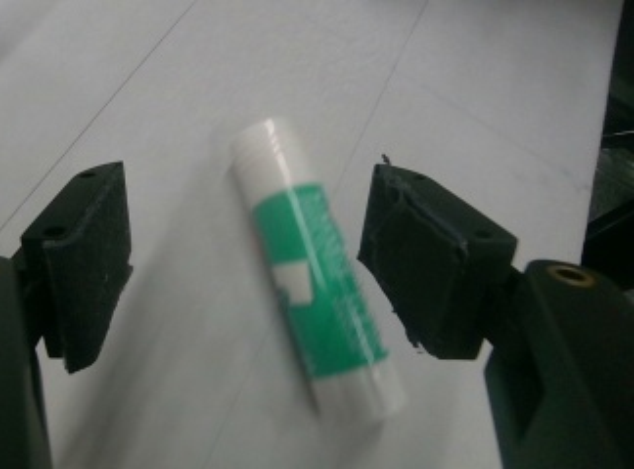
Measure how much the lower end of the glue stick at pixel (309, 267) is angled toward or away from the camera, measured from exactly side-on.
7 degrees toward.
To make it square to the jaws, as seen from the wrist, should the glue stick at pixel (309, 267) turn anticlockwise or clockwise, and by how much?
Turn it 21 degrees clockwise.
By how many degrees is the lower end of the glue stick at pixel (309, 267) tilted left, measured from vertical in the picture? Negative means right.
-21
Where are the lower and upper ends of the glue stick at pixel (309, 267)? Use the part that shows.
(368, 424) and (255, 124)
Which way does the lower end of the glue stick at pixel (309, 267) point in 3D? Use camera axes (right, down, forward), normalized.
x=0.35, y=0.92, z=-0.17
